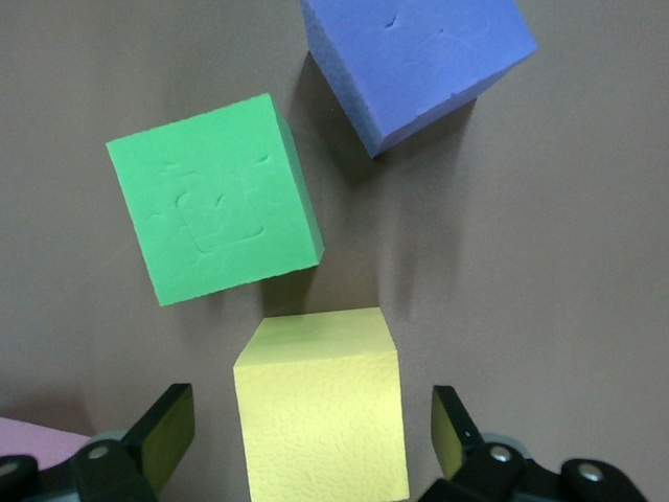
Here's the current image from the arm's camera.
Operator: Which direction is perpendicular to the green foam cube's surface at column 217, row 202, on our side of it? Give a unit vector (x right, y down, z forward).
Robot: x=-0.01, y=0.11, z=-0.99
